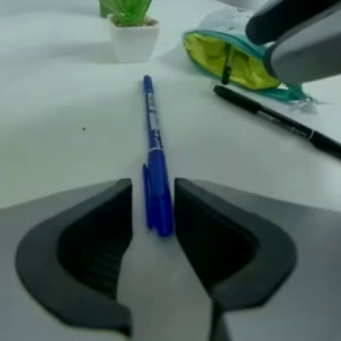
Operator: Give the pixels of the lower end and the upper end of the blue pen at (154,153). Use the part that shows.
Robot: (161,237) and (148,75)
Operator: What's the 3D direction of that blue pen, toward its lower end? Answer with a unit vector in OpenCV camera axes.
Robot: (0.12, 0.86, -0.50)
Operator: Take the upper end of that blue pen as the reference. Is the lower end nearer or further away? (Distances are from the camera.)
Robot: Nearer.
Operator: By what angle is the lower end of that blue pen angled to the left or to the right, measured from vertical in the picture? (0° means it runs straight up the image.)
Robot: To the right by 5°.
